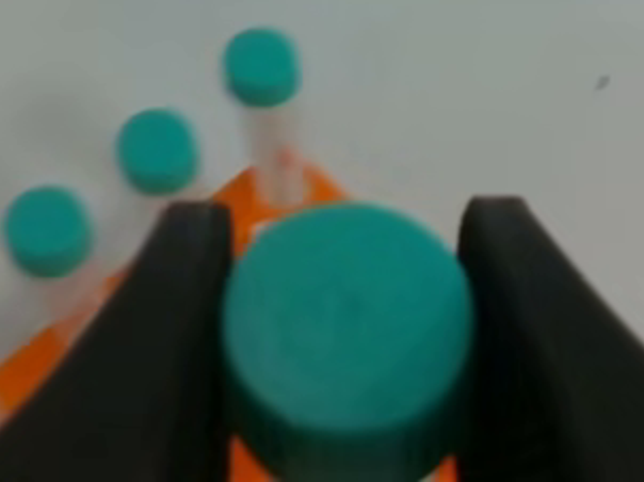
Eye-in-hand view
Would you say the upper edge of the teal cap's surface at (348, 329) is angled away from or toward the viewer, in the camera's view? away
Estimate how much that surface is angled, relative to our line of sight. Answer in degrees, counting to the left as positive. 0
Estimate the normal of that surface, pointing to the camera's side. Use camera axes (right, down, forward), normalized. [-0.01, -0.58, -0.82]
